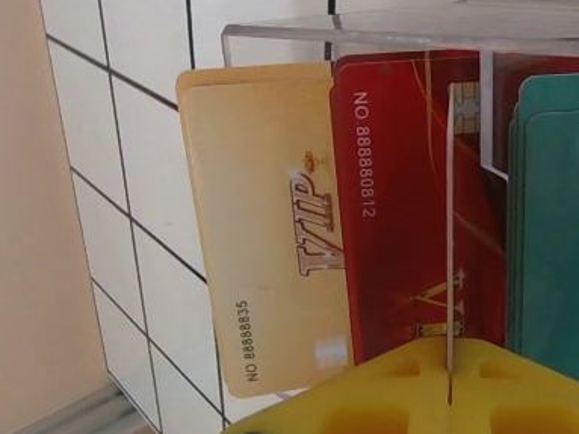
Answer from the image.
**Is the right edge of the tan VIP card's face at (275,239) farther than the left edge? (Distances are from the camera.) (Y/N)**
N

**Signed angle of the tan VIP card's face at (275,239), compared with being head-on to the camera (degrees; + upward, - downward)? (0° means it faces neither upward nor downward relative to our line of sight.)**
-27

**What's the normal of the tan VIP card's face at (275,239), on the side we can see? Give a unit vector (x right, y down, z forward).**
[-0.12, 0.42, -0.90]

